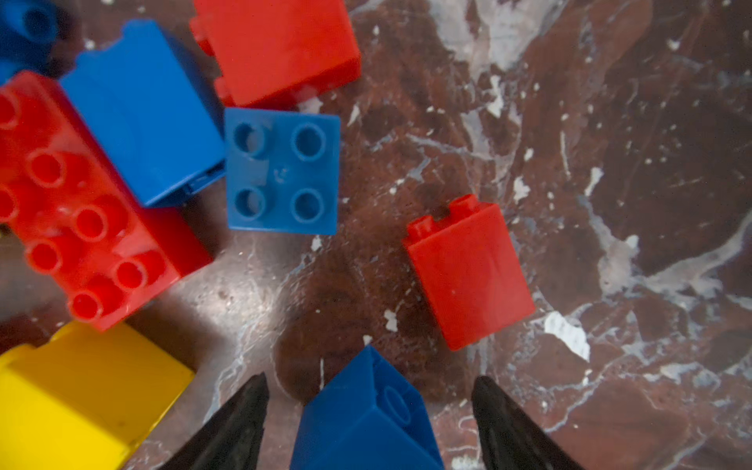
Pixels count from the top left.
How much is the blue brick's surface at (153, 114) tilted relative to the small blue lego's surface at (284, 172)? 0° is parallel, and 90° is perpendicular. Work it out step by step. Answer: Normal (right, down, forward): [0.08, 0.16, -0.98]
Other normal: [0.07, 0.16, -0.99]
Result: 1 degree
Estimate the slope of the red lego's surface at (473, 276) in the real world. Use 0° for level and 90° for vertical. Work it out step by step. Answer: Normal (right, down, forward): [0.07, 0.16, -0.98]
Up: [0.07, 0.17, -0.98]
Result: 1 degree
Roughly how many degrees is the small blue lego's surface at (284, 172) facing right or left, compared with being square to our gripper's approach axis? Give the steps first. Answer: Normal (right, down, forward): [0.07, 0.16, -0.99]
Fingers: [-0.04, -0.45, 0.89]
Result: 2 degrees right
